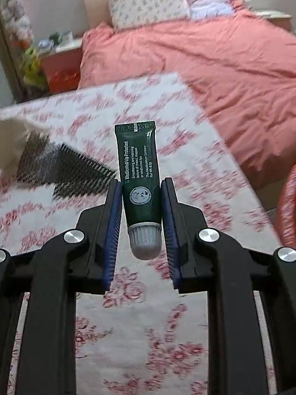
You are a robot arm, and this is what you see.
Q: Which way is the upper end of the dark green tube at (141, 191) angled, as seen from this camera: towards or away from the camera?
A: Away
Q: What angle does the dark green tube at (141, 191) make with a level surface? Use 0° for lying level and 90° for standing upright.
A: 18 degrees
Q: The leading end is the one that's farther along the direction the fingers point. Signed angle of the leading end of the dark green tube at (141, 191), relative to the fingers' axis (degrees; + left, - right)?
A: 7
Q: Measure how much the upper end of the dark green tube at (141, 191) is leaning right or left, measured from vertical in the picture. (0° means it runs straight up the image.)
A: Left by 6 degrees
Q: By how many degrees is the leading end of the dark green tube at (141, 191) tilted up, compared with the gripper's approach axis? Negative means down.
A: 35
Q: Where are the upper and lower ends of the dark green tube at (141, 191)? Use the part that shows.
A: (134, 122) and (148, 260)
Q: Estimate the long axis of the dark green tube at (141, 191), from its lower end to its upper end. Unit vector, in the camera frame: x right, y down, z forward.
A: x=-0.11, y=-0.91, z=0.39
